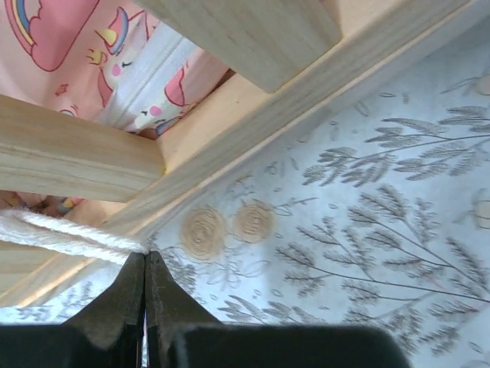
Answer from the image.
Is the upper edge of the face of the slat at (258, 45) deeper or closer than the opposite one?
Closer.
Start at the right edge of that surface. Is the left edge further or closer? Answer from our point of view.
Closer.
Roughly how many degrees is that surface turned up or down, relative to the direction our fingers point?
18° down.
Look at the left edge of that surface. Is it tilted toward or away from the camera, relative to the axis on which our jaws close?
Toward.
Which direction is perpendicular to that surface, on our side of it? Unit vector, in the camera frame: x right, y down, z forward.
(0.41, 0.85, -0.33)
